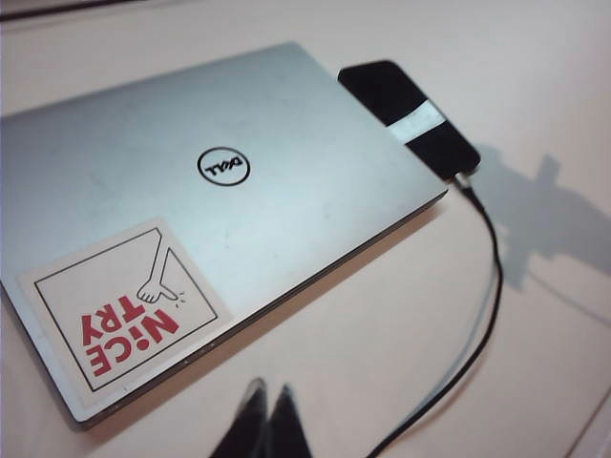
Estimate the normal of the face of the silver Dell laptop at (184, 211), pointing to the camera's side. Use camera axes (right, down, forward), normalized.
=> (0.22, -0.56, -0.80)
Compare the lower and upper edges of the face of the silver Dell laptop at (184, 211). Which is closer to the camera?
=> Lower.
